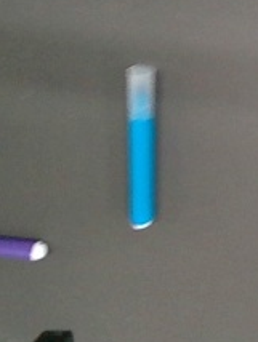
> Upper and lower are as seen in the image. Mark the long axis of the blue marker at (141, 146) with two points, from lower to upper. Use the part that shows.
(143, 229) and (140, 64)
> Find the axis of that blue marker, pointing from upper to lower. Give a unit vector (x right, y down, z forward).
[0.03, 0.82, 0.58]
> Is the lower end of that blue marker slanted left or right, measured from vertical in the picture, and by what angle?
1 degree right
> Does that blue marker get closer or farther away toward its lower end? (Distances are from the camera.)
farther away
